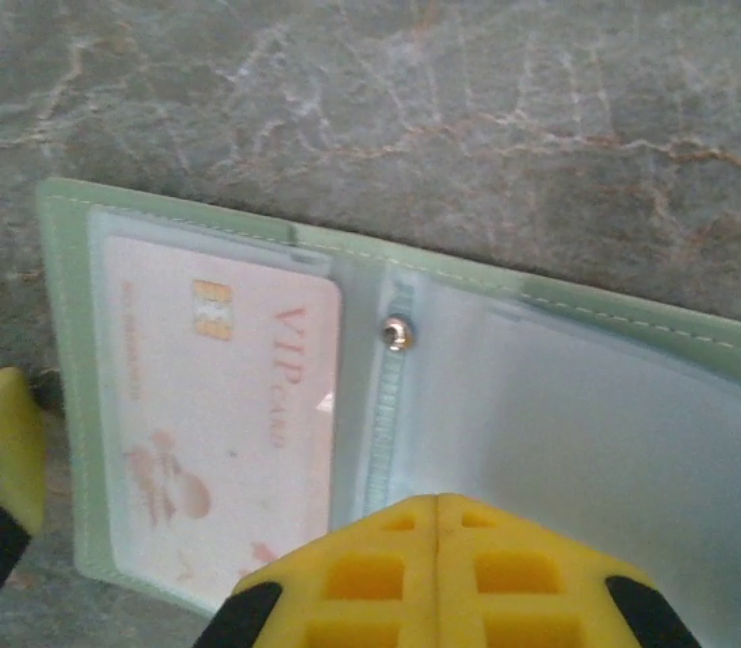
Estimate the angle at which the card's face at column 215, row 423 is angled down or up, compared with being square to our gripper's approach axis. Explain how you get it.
Normal (right, down, forward): x=-0.43, y=0.27, z=-0.86
Fingers: x=0.11, y=-0.44, z=0.89
Result: up by 10°

